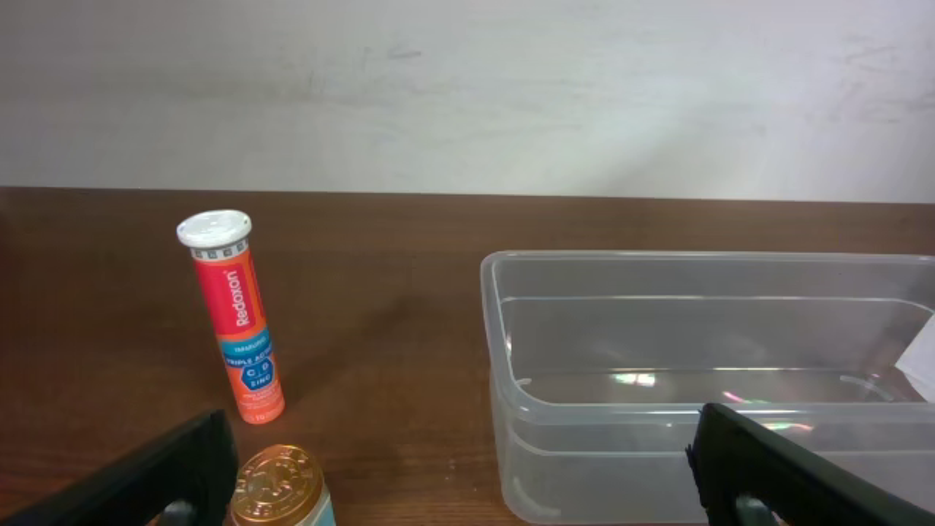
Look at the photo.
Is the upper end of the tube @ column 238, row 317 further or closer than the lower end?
closer
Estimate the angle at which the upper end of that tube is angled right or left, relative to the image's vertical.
left by 14°
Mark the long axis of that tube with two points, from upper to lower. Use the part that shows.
column 213, row 210 and column 265, row 422
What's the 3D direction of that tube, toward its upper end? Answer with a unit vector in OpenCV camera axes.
[0.07, -0.84, -0.54]
